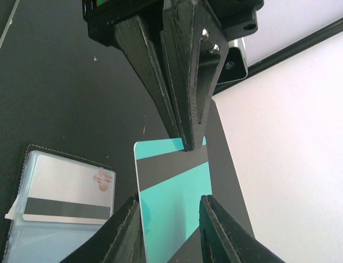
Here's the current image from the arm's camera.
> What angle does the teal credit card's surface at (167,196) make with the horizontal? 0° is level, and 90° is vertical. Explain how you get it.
Normal (right, down, forward): [0.86, -0.17, -0.48]
Up: [0.82, -0.38, -0.43]
Result: 13°.
